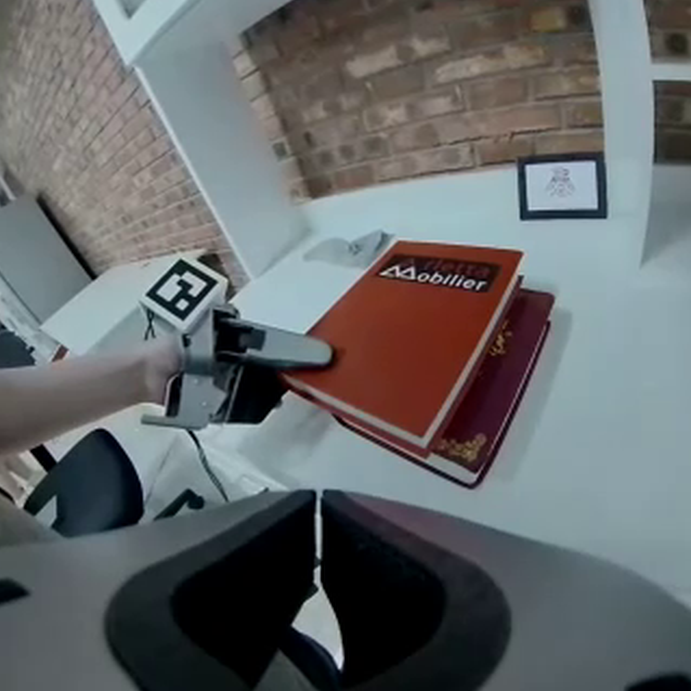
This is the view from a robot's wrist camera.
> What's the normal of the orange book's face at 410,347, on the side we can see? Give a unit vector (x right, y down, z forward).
[-0.36, -0.65, -0.66]
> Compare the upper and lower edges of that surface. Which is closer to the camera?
the lower edge
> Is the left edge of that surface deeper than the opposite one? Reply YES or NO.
YES
